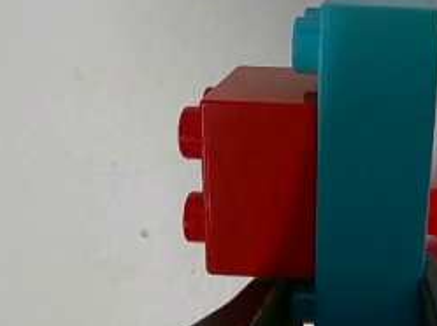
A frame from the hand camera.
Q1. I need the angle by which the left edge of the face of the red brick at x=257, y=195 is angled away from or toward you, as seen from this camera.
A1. away by 9 deg

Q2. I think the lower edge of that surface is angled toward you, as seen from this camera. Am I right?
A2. no

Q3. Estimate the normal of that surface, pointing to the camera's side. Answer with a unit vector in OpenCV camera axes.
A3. [-0.21, 0.25, -0.95]

